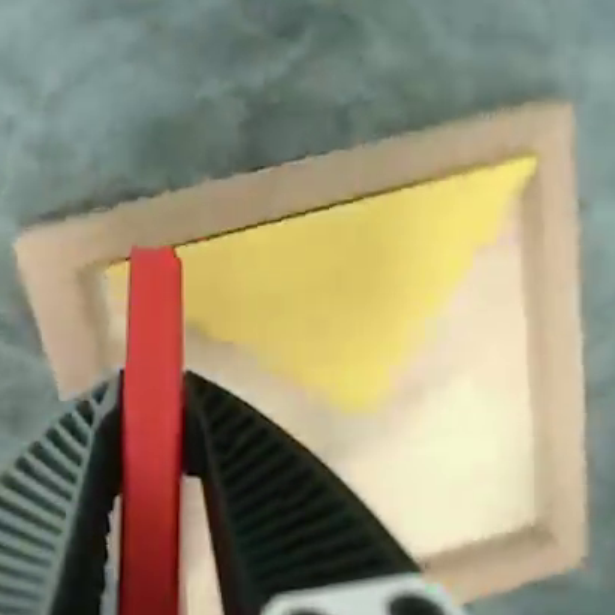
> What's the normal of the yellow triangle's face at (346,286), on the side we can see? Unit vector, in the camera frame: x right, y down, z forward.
(0.27, 0.28, -0.92)
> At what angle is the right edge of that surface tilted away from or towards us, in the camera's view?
away from us by 19°
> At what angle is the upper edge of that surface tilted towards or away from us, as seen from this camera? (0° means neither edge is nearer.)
towards us by 15°
